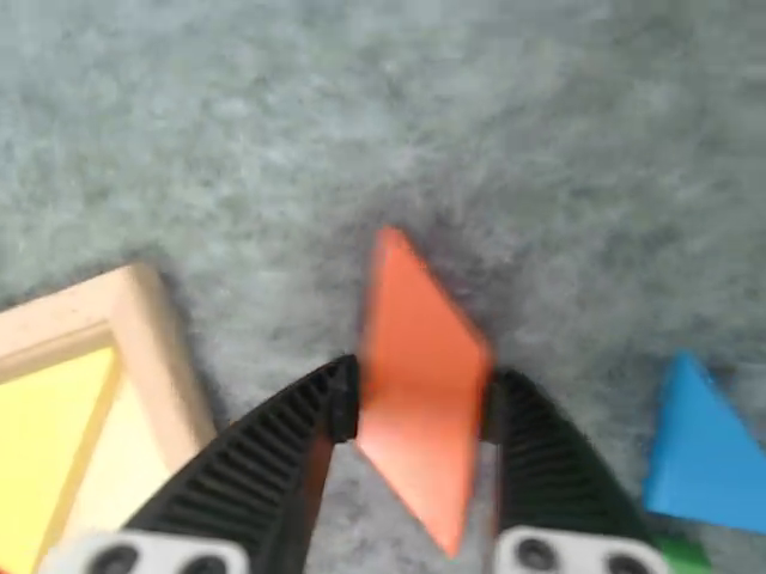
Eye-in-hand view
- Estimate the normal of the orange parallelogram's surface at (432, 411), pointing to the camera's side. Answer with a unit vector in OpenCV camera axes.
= [-0.15, 0.12, -0.98]
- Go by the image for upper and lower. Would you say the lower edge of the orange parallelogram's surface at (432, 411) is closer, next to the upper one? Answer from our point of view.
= Nope.
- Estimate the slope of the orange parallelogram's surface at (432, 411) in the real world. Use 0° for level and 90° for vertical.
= 2°.
